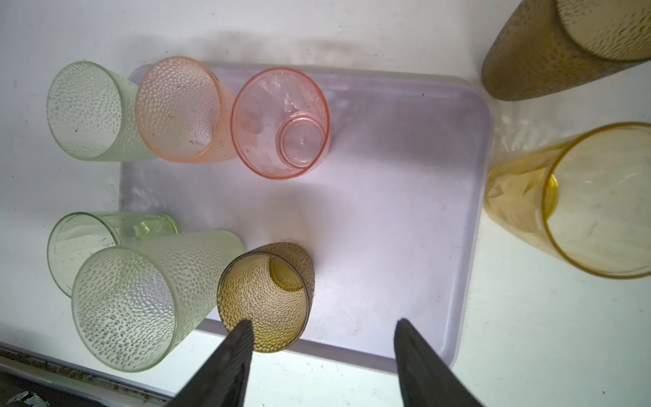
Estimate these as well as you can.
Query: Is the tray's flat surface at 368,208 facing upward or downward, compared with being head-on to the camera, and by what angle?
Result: Down by 6°.
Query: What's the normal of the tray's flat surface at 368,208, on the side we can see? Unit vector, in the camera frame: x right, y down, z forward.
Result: x=-0.14, y=0.08, z=-0.99
